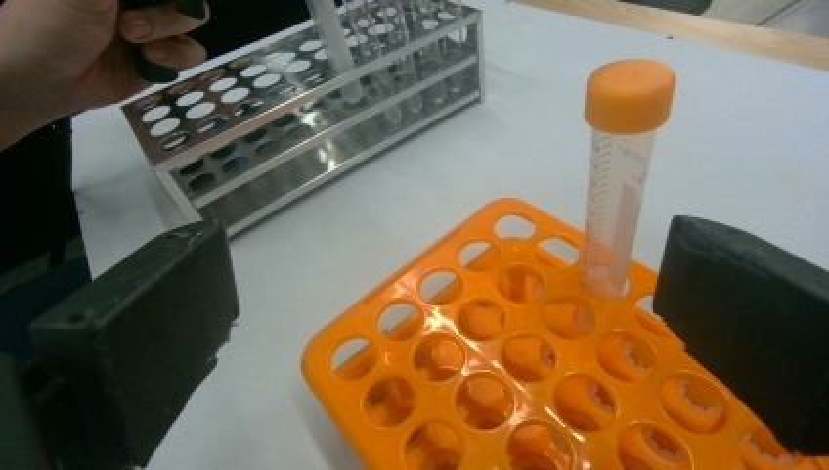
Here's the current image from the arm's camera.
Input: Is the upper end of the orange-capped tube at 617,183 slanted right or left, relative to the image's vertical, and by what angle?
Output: 8 deg right
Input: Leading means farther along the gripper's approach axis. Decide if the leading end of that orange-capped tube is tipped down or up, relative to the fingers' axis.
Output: down
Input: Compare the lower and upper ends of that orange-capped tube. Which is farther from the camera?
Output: lower
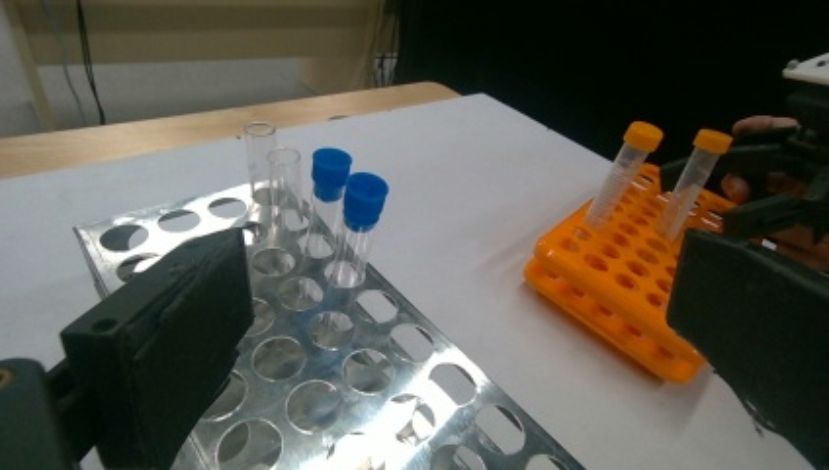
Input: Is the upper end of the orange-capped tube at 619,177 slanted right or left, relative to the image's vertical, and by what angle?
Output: 30 deg right
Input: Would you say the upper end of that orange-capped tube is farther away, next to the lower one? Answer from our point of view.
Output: no
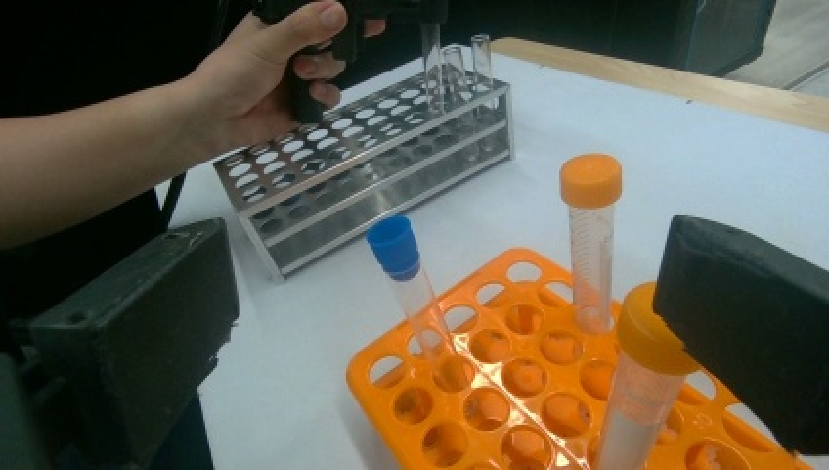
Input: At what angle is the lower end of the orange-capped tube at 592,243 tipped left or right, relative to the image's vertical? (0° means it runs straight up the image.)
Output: 1 deg right
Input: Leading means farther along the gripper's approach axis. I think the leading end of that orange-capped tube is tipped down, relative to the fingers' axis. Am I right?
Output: yes
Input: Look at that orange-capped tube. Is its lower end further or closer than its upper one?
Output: further
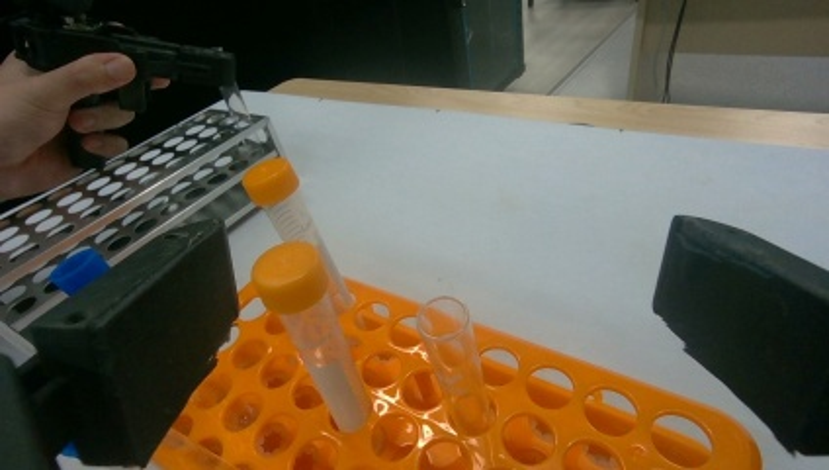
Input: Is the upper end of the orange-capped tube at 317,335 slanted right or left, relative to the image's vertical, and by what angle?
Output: 25 deg left
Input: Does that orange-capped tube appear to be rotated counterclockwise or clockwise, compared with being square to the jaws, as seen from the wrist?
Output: counterclockwise
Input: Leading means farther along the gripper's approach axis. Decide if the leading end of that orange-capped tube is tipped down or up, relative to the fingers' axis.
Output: down
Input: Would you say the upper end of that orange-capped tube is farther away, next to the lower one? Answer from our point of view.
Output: no
